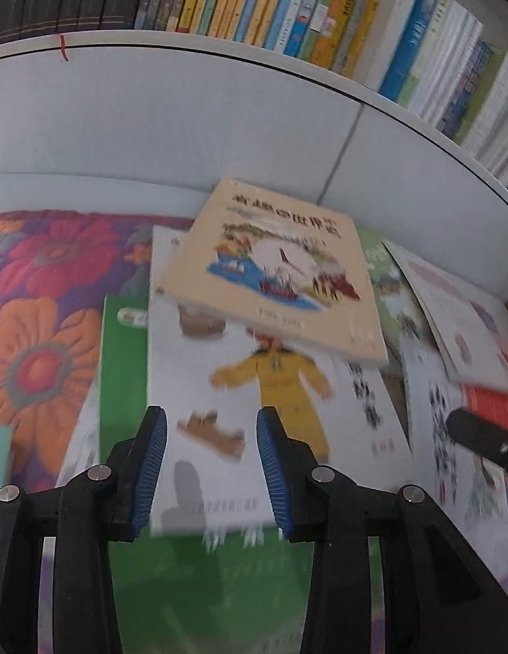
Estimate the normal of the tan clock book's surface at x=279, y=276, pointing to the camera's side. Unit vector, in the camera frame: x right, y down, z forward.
[0.29, -0.61, -0.74]
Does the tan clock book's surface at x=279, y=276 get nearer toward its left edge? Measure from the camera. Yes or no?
yes
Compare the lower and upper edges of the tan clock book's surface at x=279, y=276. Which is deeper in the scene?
upper
